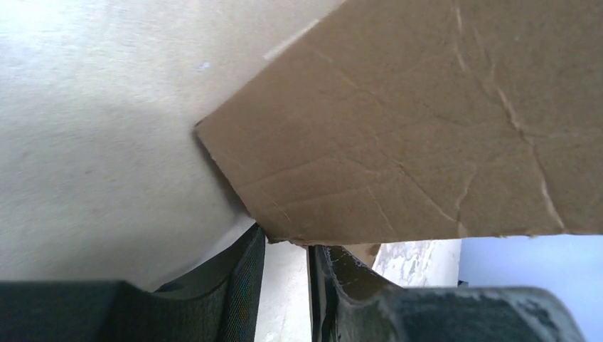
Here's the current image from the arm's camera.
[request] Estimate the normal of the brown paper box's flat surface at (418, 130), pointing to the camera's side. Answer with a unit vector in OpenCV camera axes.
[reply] (-0.58, 0.53, -0.62)
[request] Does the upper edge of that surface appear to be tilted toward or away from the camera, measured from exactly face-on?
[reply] toward
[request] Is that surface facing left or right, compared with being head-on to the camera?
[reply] left
